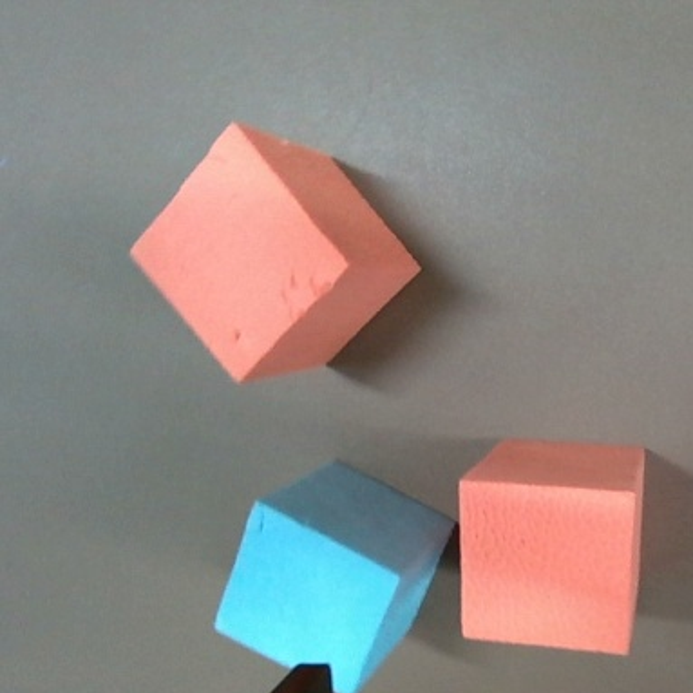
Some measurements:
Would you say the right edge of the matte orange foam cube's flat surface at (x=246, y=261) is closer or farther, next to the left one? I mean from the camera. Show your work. Normal (right, down, forward): [-0.48, 0.10, -0.87]
Result: Closer
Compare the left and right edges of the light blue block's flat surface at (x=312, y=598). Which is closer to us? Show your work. Normal (right, down, forward): [-0.44, 0.08, -0.89]
Result: Right
